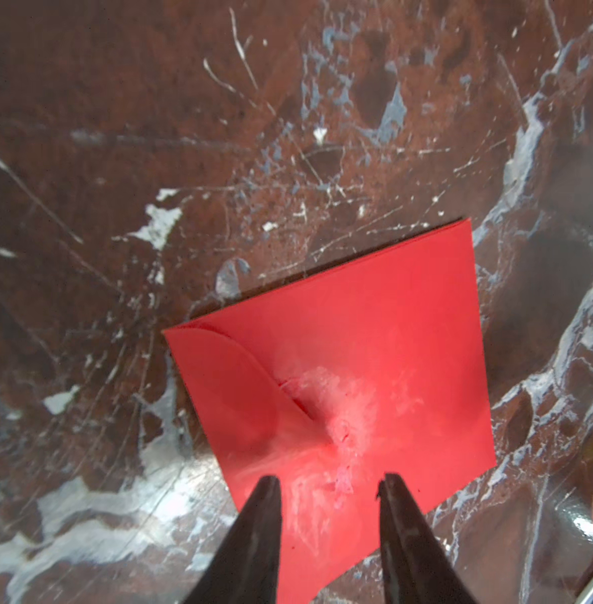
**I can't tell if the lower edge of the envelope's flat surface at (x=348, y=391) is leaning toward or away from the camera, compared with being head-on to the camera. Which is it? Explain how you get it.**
Normal (right, down, forward): [0.32, 0.17, -0.93]
Result: Away from the camera.

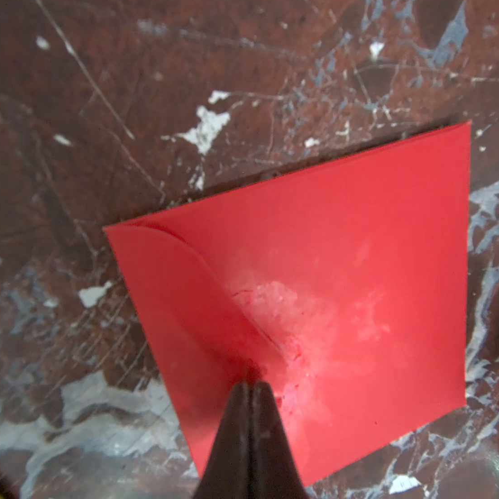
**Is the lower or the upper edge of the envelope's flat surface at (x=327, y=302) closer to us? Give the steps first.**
Normal (right, down, forward): [0.26, 0.30, -0.92]
Result: The upper edge.

